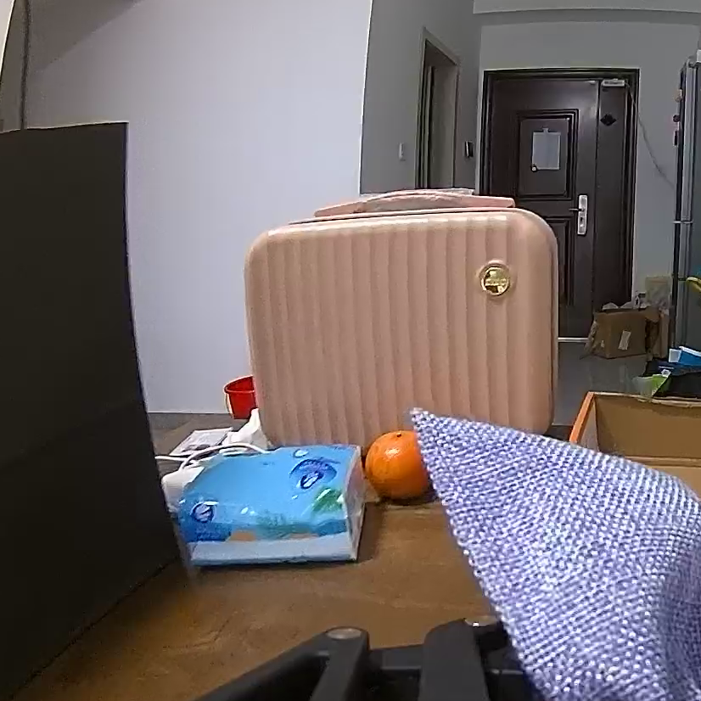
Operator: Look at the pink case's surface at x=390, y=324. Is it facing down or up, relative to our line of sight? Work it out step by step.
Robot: Normal (right, down, forward): x=-0.36, y=0.20, z=-0.91
Result: down
